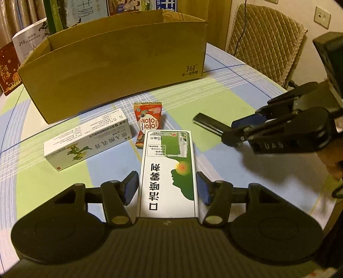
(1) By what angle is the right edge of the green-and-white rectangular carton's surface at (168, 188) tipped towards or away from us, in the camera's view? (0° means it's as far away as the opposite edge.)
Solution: 1 degree away
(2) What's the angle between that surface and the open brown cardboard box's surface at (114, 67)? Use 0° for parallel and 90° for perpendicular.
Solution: 88 degrees
